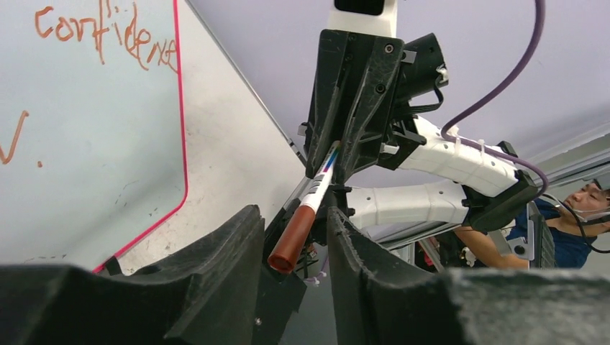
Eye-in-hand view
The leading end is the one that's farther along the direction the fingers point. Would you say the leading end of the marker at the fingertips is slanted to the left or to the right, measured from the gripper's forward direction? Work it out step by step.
Ends: upper (340,141); lower (277,271)
Axis, lower to upper (right, down, forward): [0.27, -0.46, 0.85]
Fingers: [0.01, -0.77, 0.64]
Result: Right.
